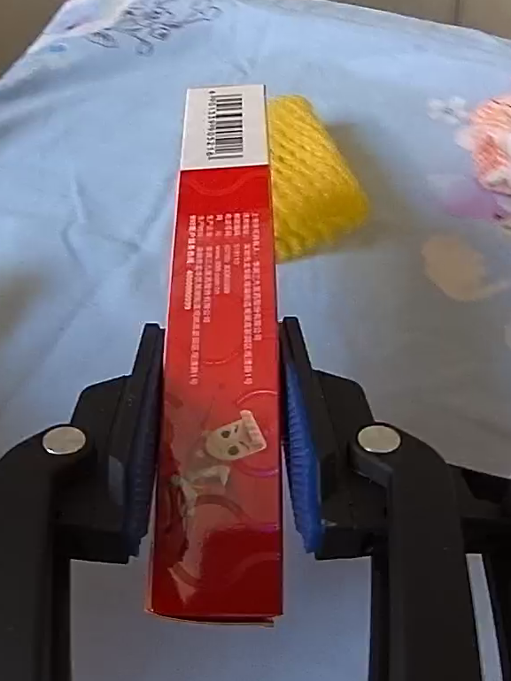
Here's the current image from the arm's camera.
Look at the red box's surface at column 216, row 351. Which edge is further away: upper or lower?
upper
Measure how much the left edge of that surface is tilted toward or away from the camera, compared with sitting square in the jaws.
away by 7 degrees
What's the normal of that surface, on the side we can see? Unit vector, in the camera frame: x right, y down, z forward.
(-0.06, -0.42, -0.91)
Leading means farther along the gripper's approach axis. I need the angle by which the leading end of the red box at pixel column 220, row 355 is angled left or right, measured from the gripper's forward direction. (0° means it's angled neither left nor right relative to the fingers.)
right by 1 degree
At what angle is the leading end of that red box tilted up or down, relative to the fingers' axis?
up by 35 degrees
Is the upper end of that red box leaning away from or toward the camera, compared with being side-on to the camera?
away
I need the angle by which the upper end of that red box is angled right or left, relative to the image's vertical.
right by 1 degree
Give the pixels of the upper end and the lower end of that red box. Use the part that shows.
column 224, row 84 and column 215, row 621
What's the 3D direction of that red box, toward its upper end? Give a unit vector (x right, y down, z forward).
(-0.02, -0.90, 0.43)
